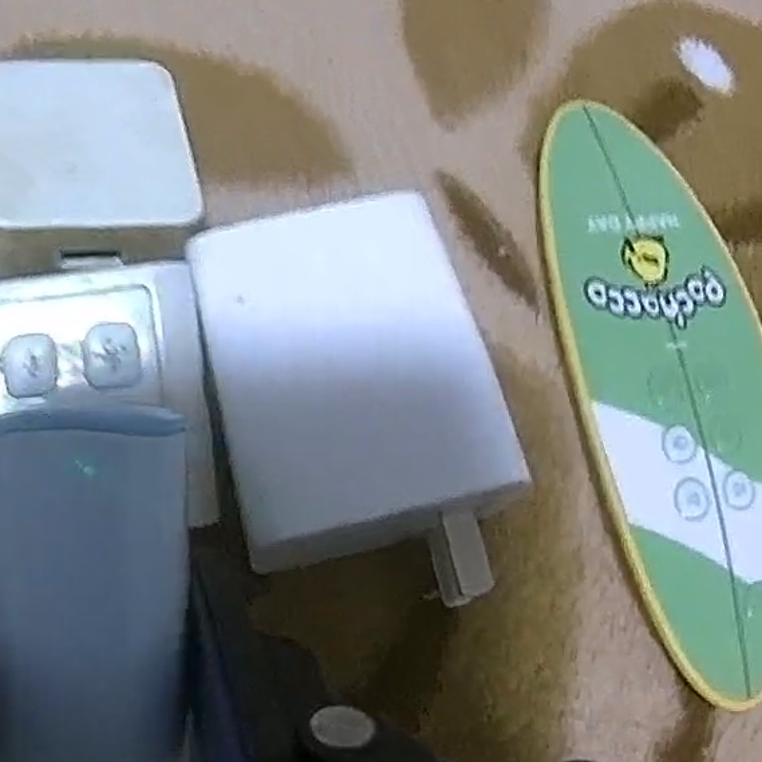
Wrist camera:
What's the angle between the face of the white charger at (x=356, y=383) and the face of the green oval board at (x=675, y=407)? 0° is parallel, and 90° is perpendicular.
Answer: 3°
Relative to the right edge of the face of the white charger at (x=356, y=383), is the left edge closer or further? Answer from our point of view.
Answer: closer
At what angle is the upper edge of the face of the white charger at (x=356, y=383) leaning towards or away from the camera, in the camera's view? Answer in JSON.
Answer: {"direction": "away", "degrees": 22}
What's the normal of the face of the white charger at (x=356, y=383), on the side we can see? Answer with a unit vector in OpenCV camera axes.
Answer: (0.17, -0.37, -0.91)
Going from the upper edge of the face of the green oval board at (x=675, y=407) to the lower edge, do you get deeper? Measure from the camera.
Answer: no
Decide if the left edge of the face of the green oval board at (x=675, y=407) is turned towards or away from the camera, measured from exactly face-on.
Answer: towards
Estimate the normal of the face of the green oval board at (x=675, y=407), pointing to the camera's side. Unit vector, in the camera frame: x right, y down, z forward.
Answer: (0.13, -0.41, -0.90)
